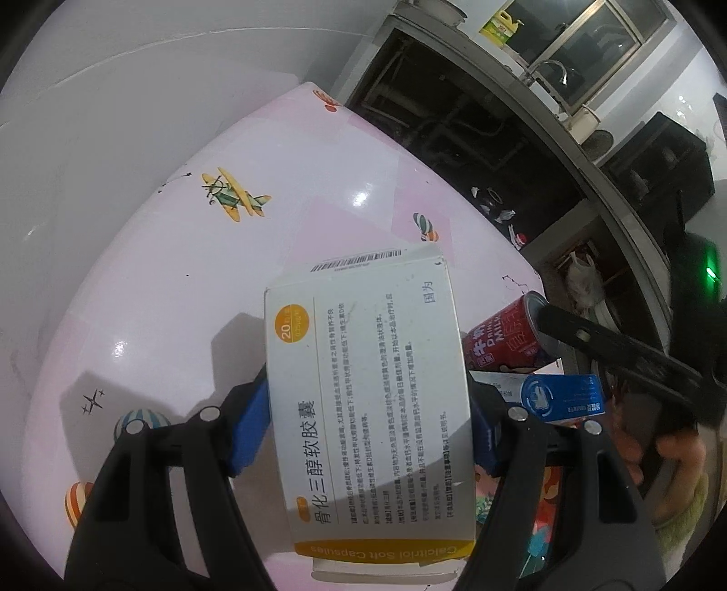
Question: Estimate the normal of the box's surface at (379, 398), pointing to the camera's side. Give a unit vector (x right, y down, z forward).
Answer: [-0.18, -0.28, -0.94]

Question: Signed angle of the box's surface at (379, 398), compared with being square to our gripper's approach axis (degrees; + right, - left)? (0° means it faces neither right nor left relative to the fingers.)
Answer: -13

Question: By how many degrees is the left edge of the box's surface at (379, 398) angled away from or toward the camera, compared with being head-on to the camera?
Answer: 7° away from the camera

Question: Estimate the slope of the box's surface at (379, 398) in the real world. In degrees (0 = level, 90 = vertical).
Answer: 42°

